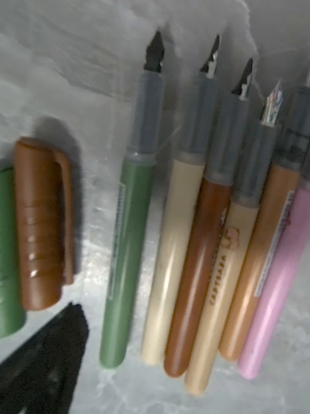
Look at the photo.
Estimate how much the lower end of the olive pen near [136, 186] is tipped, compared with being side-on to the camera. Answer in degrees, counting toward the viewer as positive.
-19

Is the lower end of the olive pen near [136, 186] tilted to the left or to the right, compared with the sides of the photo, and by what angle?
8° to the left

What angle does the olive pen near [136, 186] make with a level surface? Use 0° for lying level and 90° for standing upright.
3°

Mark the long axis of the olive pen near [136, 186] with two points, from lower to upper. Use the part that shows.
[109, 368] and [159, 31]

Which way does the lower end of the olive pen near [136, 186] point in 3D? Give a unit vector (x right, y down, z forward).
[-0.13, 0.94, 0.31]

